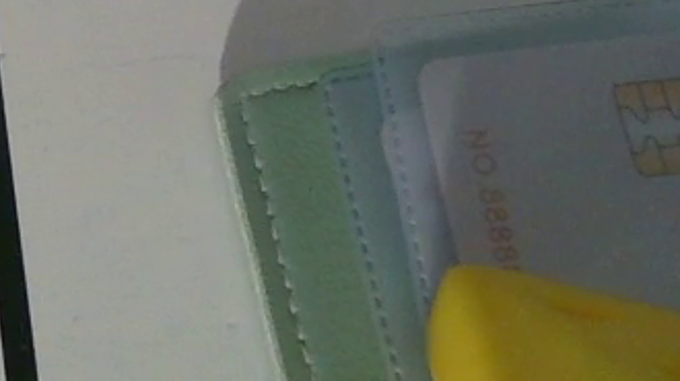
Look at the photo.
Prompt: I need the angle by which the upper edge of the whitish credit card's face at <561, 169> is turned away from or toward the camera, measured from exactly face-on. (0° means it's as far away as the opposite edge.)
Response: 7° away

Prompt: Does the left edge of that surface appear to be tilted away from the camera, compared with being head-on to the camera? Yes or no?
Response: no

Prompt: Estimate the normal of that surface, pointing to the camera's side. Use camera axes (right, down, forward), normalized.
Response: [0.30, -0.07, -0.95]

